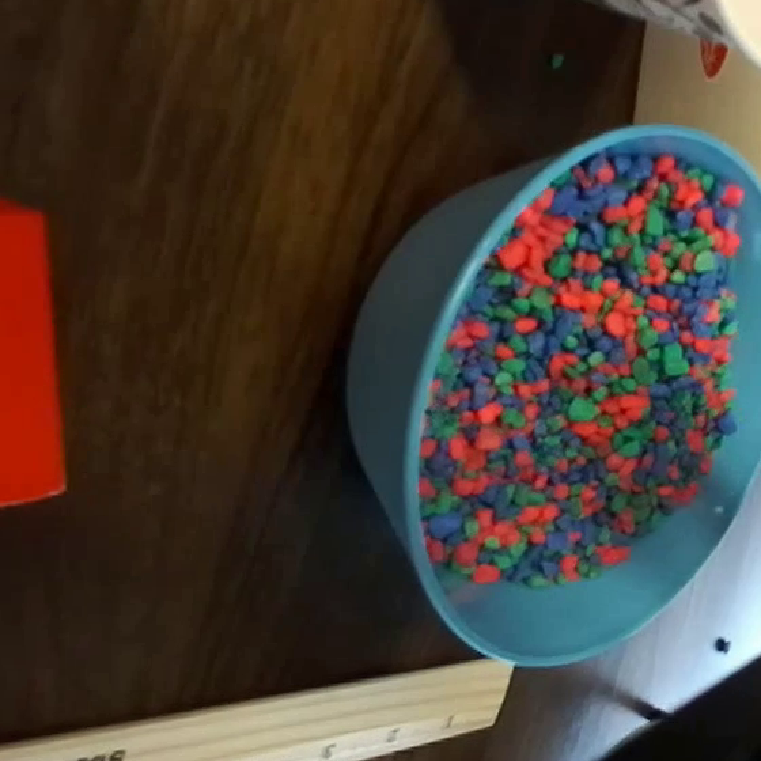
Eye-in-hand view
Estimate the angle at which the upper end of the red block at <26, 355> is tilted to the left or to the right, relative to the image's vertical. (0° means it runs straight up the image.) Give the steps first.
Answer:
Ends: upper <20, 203>; lower <33, 504>
Result: left by 3 degrees
